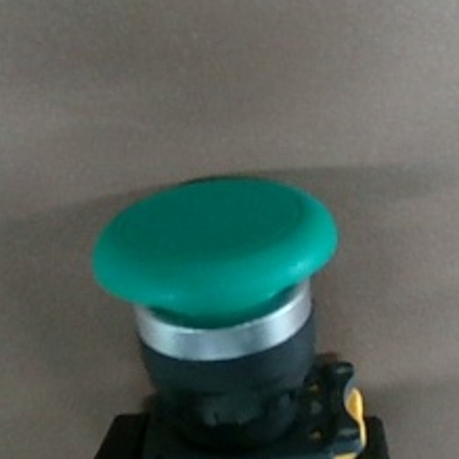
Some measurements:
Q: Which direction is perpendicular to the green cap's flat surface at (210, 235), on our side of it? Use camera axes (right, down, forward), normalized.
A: (-0.09, -0.83, -0.55)
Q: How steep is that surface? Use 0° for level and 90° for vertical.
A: 78 deg
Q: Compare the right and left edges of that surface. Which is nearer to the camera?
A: the right edge
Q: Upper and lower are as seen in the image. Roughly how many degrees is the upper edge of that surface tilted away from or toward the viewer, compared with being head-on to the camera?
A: 56 deg away from the viewer
